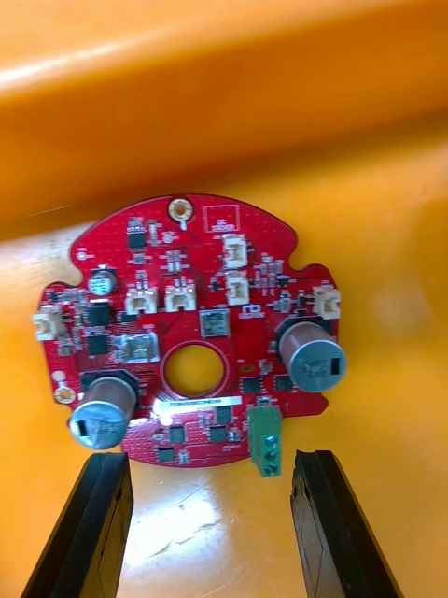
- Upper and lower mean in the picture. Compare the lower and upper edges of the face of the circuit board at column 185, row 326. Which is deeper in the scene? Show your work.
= Normal (right, down, forward): [0.07, 0.29, -0.95]
Result: The lower edge
